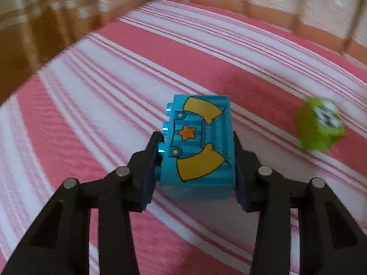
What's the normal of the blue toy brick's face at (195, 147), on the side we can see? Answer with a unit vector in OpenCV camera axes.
(-0.07, -0.53, -0.85)
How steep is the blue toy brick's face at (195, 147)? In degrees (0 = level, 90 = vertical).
4 deg
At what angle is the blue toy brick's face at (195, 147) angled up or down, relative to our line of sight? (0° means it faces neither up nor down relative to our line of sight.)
29 deg up
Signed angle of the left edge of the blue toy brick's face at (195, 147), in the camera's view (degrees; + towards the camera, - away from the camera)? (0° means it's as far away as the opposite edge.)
-1
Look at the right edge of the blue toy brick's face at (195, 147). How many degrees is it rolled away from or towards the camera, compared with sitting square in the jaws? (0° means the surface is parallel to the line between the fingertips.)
2 deg towards
